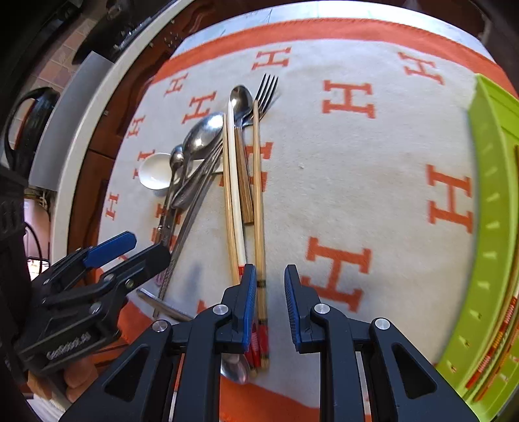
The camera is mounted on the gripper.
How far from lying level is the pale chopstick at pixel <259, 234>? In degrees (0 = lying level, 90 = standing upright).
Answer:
1 degree.
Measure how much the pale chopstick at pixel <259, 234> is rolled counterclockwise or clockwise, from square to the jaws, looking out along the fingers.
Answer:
3 degrees counterclockwise.
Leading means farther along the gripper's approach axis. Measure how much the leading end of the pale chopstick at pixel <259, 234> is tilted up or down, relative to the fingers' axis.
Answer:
68 degrees up.
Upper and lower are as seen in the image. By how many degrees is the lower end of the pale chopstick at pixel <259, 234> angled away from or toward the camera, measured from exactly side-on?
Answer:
7 degrees toward.
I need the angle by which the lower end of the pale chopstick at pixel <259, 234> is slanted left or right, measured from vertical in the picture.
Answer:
2 degrees right.
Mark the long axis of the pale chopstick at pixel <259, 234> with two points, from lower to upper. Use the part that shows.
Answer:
<265, 368> and <255, 100>
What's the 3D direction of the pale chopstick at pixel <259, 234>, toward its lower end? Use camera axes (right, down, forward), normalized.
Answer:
[0.03, 0.98, -0.19]
